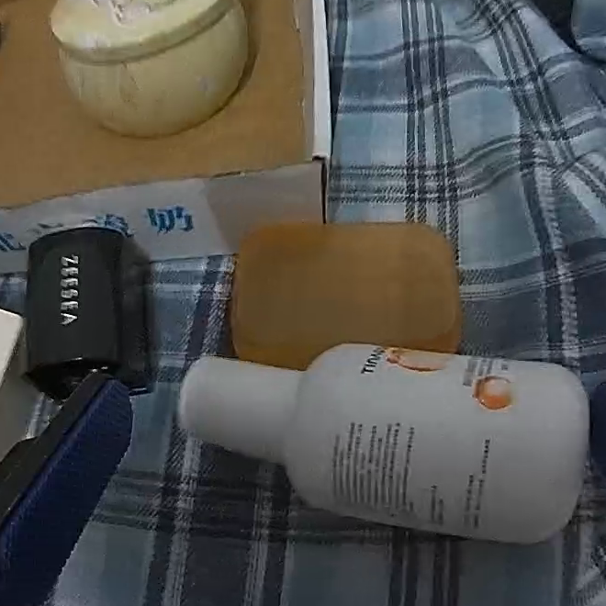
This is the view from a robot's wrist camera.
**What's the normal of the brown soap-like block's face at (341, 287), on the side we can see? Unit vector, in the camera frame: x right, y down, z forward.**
(-0.13, -0.42, -0.90)

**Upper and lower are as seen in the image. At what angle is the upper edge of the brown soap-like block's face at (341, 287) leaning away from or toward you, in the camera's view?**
27° away.

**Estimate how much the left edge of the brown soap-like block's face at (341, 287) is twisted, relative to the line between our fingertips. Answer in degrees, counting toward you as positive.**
-3

